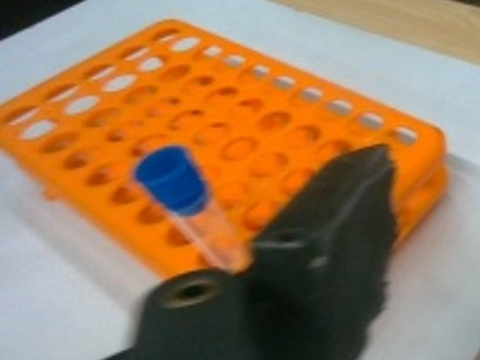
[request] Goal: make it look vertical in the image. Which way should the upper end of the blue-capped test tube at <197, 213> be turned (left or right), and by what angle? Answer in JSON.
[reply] {"turn": "right", "degrees": 36}
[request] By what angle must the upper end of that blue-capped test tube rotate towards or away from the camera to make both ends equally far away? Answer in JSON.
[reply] {"turn": "away", "degrees": 46}
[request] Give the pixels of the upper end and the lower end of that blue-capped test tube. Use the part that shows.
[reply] <153, 153> and <239, 271>
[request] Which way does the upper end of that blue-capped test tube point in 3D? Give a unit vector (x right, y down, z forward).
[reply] [-0.34, -0.64, -0.69]
